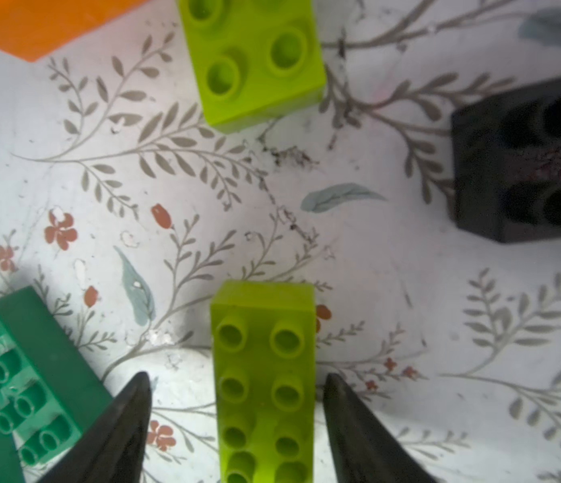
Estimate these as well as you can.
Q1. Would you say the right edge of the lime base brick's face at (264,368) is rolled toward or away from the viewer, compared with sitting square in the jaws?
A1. Toward.

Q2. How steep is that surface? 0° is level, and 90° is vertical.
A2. 4°.

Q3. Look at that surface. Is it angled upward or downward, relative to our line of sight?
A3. Down.

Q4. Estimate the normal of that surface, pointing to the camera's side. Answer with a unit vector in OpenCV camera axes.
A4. x=-0.01, y=0.22, z=-0.97

